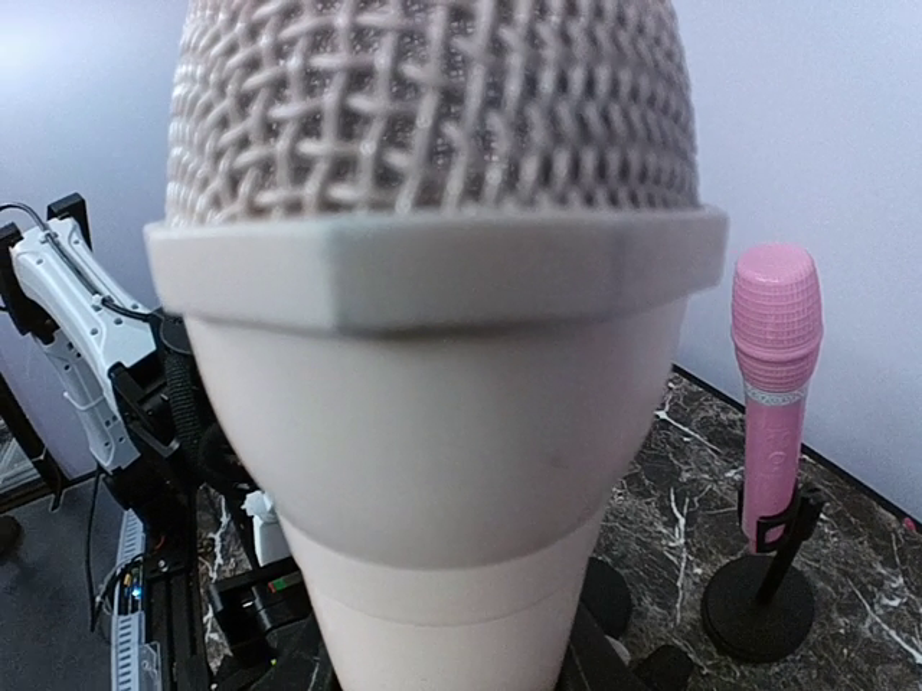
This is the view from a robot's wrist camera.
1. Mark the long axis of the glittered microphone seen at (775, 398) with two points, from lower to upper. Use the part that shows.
(756, 551) and (775, 244)
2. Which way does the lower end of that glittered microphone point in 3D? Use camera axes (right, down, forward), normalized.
[0.37, 0.78, 0.51]
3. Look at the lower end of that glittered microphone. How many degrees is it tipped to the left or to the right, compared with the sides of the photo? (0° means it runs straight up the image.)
3° left
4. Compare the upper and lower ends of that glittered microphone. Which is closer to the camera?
Upper
